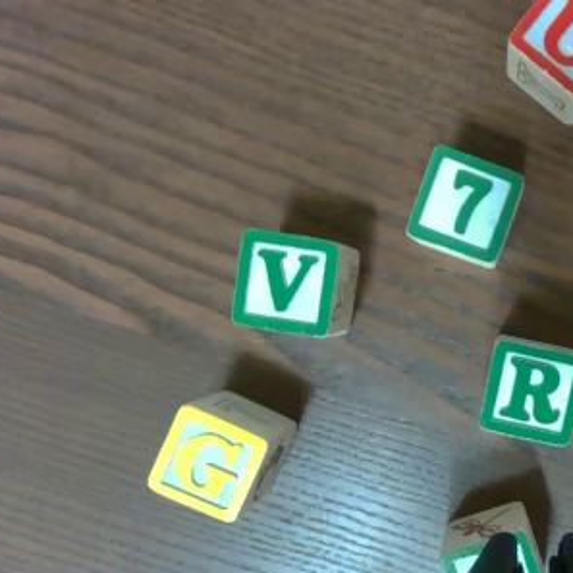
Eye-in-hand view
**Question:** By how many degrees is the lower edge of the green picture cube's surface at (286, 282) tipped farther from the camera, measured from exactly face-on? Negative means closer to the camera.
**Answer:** -2

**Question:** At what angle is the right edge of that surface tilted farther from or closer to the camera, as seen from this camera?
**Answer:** closer by 17°

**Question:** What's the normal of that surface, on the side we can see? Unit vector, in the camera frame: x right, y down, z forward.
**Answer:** (-0.30, -0.03, -0.95)

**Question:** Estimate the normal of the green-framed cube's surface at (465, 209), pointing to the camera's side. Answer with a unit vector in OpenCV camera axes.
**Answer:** (-0.31, -0.02, -0.95)

